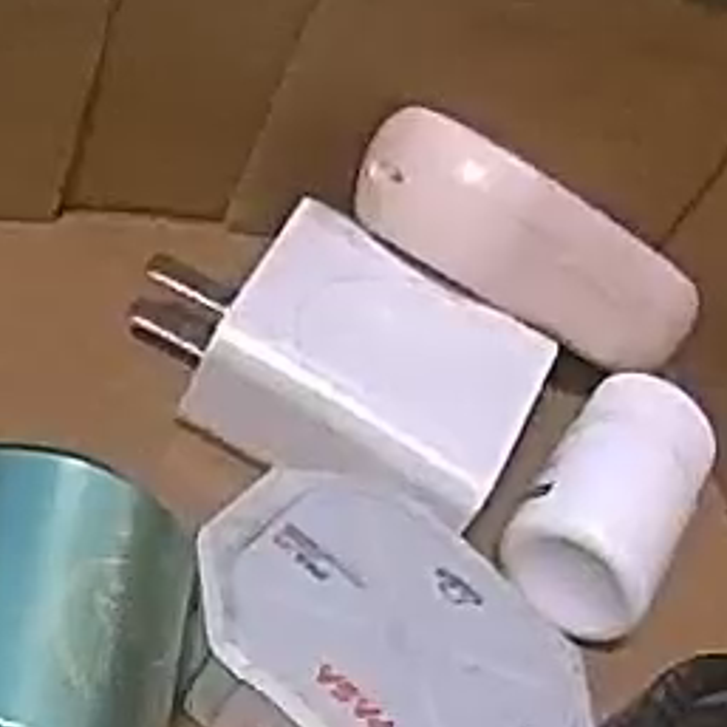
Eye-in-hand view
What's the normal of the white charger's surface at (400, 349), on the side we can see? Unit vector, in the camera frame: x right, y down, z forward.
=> [0.34, -0.63, -0.70]
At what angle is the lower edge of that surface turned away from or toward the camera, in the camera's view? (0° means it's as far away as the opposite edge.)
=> Toward the camera by 43°
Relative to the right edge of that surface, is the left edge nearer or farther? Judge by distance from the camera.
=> Nearer
